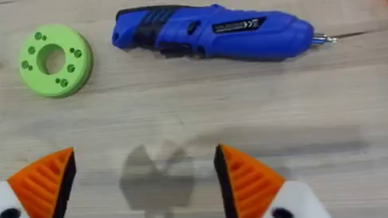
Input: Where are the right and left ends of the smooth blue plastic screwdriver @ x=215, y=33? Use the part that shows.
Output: x=335, y=42 and x=112, y=26
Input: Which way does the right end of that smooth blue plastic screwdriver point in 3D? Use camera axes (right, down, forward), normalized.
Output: x=0.99, y=0.14, z=-0.03
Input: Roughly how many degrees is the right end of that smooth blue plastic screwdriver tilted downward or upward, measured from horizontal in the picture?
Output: 4 deg down.
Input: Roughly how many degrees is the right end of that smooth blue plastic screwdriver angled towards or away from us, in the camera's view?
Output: 0 deg.
